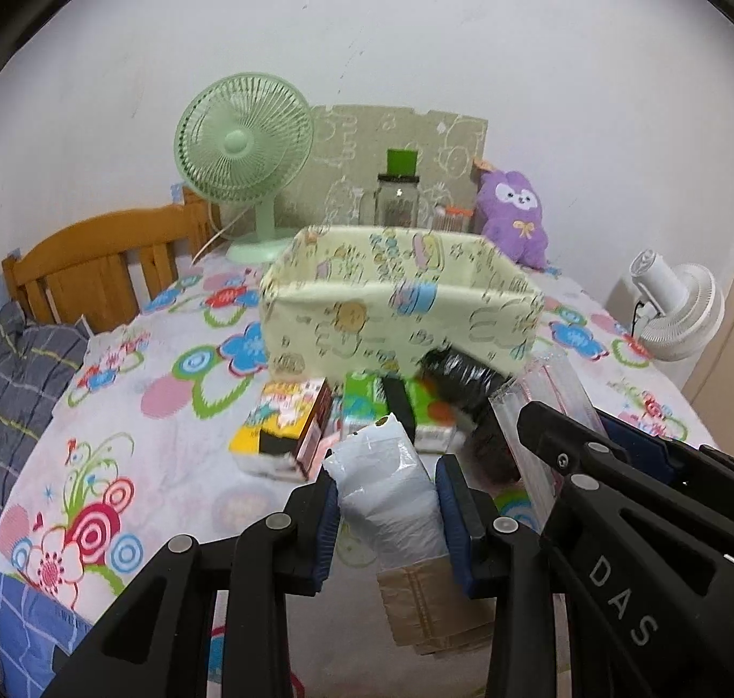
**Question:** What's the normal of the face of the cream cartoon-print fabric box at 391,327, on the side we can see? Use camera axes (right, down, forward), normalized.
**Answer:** [0.02, 0.60, -0.80]

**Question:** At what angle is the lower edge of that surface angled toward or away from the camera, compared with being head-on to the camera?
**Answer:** 33 deg away

